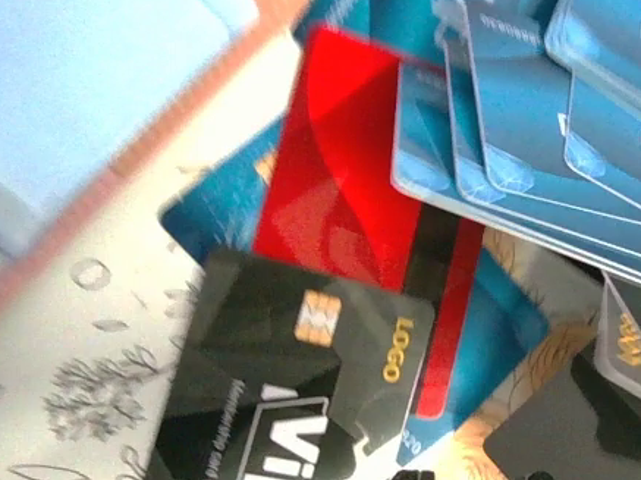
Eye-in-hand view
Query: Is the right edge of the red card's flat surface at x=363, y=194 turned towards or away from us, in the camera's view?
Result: away
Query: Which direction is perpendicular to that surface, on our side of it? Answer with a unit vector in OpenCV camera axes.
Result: [0.11, -0.07, -0.99]
